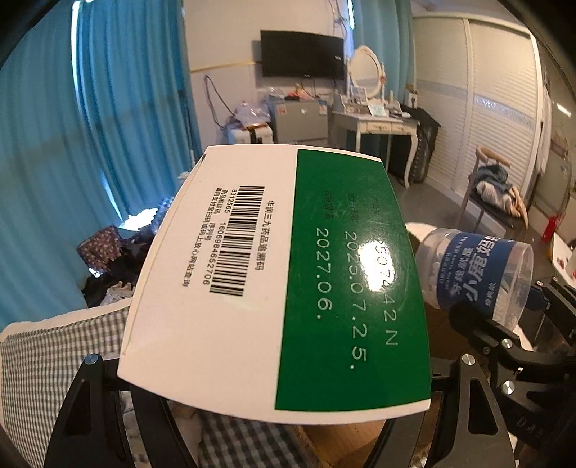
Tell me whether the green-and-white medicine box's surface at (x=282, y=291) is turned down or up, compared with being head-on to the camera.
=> Up
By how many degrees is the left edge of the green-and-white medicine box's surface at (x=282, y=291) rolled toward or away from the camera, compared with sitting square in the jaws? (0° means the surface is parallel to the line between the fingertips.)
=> 1° away
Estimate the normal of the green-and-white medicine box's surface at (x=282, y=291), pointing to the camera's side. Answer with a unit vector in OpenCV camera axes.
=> (0.03, -0.61, -0.79)
